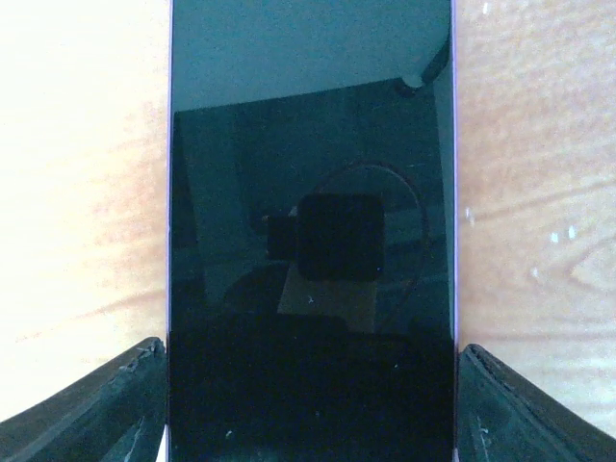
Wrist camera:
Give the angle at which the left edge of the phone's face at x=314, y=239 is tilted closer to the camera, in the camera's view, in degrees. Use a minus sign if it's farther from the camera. -2
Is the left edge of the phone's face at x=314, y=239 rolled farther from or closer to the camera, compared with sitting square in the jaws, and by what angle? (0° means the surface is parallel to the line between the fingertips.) 2° farther from the camera.
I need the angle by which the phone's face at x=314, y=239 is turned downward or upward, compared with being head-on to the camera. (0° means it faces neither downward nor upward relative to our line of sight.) 1° upward.
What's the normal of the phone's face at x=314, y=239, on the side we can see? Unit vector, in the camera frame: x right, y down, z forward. (-0.06, -0.05, -1.00)
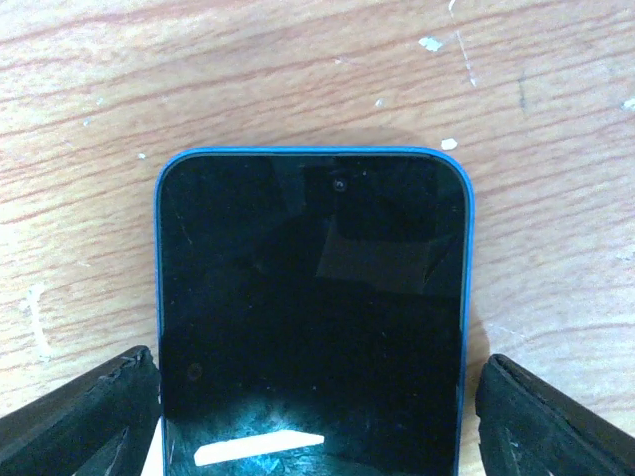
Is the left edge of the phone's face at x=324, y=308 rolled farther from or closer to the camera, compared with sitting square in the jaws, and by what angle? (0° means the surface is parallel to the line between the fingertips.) 2° farther from the camera.
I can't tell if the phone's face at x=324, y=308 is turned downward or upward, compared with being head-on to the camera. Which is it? Downward.
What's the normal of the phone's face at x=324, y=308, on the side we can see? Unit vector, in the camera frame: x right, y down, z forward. (-0.04, 0.11, -0.99)
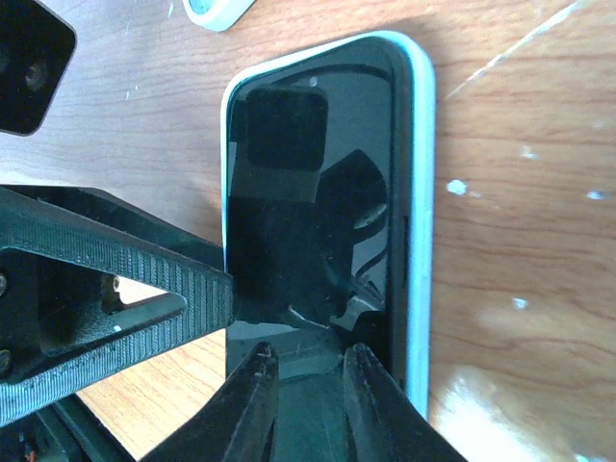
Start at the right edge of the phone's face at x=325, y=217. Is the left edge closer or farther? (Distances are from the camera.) Farther.
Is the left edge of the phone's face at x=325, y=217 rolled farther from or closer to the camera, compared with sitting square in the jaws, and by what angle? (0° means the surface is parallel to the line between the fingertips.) 35° farther from the camera.
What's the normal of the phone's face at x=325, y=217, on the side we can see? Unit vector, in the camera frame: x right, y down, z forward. (-0.59, 0.07, -0.80)
